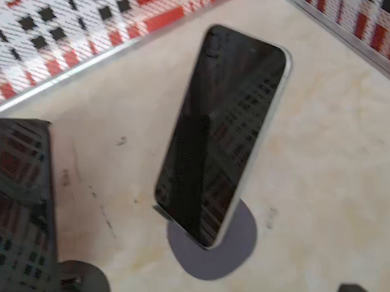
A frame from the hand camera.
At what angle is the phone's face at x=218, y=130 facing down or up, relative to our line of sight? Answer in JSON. {"direction": "down", "degrees": 4}
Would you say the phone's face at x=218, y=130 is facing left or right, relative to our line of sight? left
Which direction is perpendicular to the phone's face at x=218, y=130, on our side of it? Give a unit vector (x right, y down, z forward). x=-0.61, y=0.09, z=-0.78
